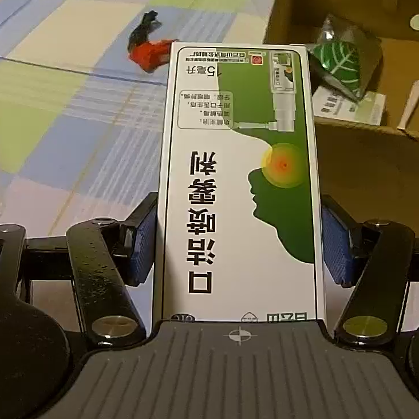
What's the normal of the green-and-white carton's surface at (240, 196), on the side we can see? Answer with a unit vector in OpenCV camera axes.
(-0.01, -0.26, -0.97)
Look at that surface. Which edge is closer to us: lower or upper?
lower
